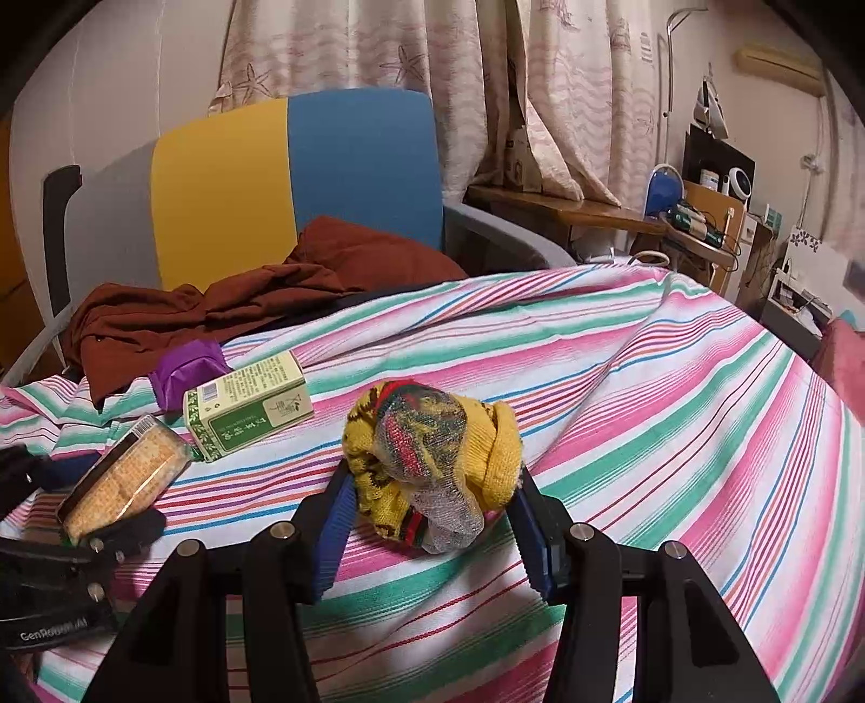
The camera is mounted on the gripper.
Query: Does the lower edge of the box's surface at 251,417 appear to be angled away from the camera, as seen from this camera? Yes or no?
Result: yes
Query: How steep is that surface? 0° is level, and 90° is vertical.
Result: 88 degrees
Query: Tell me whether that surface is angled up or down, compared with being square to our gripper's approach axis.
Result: down
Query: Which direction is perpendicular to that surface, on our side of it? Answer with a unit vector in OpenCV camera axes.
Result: [0.59, 0.44, -0.68]
